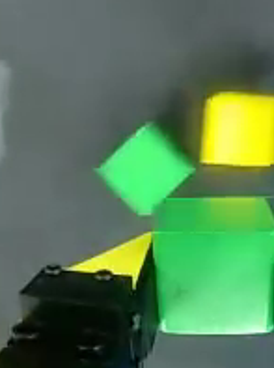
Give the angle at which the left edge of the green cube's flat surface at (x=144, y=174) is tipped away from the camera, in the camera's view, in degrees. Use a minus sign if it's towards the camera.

7

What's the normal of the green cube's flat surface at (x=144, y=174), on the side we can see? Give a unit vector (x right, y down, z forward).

(-0.14, 0.12, -0.98)

